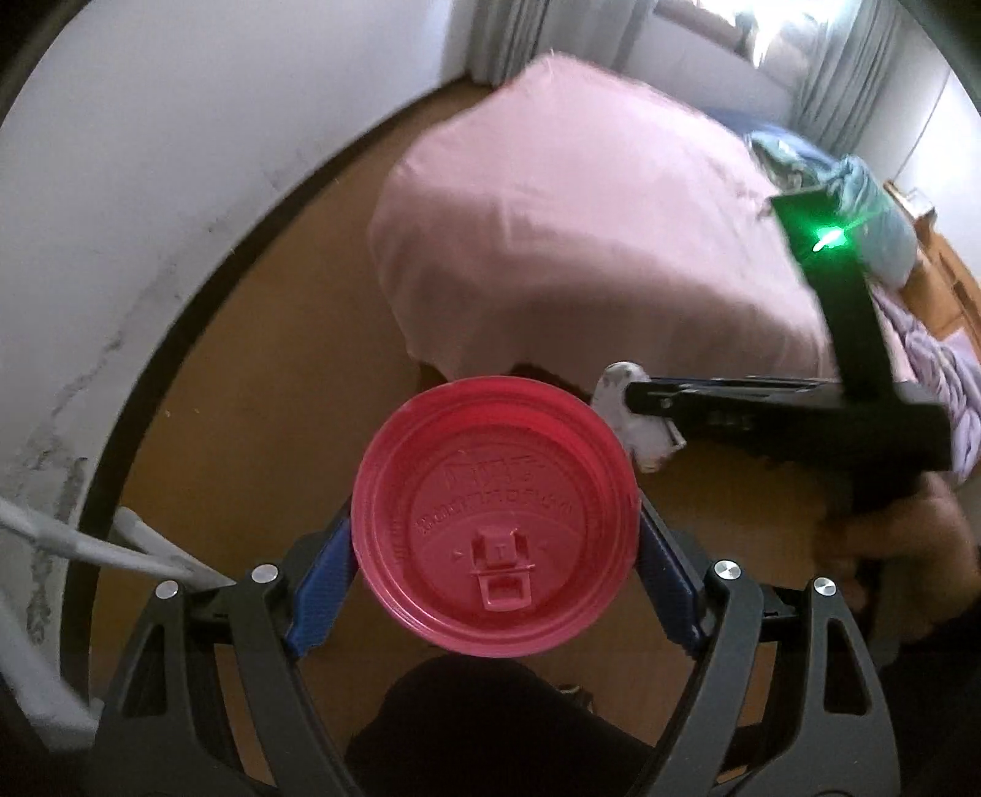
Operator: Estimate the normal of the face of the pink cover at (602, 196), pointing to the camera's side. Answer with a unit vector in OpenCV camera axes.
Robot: [0.22, -0.46, -0.86]
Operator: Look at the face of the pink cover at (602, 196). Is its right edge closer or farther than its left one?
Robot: farther
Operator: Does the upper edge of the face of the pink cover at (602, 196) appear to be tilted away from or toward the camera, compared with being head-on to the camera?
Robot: away from the camera
